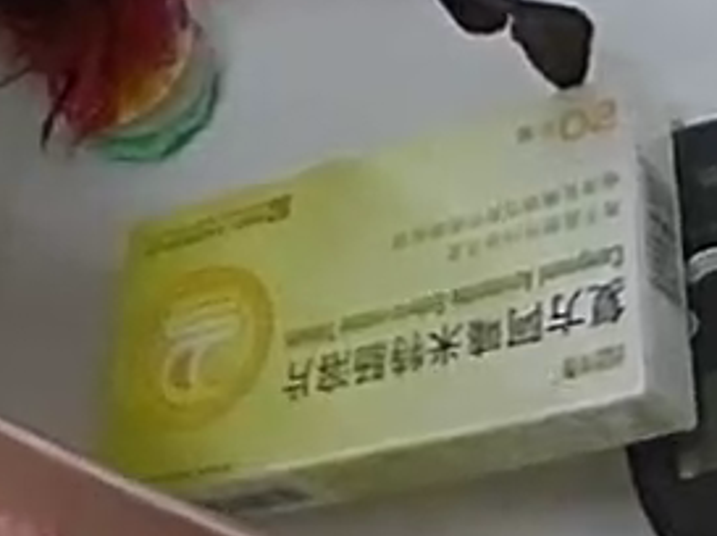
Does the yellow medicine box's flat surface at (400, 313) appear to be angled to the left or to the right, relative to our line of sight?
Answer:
to the left
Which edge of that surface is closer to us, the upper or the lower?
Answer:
the lower edge
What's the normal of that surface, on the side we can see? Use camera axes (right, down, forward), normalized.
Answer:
[-0.54, -0.42, -0.73]
